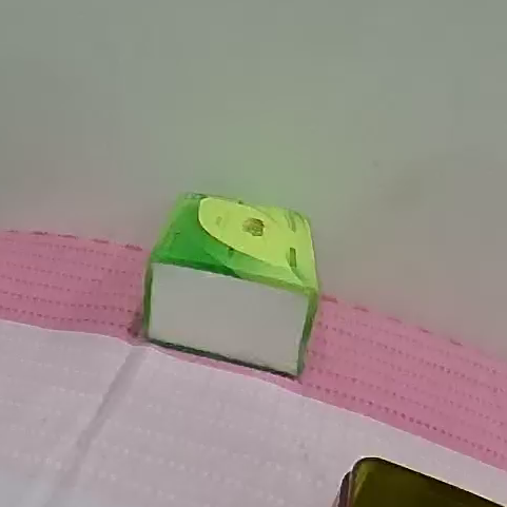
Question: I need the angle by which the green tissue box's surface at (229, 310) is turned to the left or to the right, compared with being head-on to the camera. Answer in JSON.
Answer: {"direction": "left", "degrees": 5}

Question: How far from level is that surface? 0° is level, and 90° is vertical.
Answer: 87 degrees

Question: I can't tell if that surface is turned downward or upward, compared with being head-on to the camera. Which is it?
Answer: down

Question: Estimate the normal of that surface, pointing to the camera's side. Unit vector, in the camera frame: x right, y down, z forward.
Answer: [-0.04, 0.33, -0.94]

